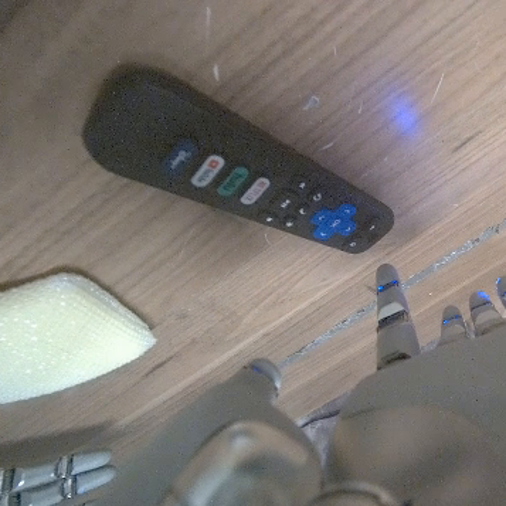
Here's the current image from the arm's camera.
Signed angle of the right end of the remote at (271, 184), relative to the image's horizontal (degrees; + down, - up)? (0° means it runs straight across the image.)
23

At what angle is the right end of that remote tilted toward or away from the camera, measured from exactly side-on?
Away by 26°.

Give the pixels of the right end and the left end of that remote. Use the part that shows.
(389, 234) and (91, 107)

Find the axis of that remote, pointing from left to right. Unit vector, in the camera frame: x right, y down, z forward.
x=0.89, y=0.22, z=0.40

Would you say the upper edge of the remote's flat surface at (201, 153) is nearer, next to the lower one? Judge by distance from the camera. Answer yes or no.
Yes.

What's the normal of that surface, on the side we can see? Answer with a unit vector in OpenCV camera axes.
x=0.08, y=0.73, z=-0.67

